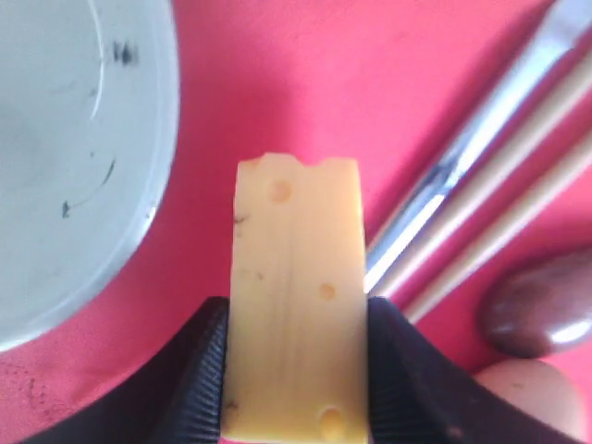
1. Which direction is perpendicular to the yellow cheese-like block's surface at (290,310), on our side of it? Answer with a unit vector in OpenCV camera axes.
(0.02, -0.29, -0.96)
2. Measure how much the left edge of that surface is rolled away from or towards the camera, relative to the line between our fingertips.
away by 1 degree
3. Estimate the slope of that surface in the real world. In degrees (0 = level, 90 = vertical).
43 degrees
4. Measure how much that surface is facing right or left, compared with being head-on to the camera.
right by 1 degree
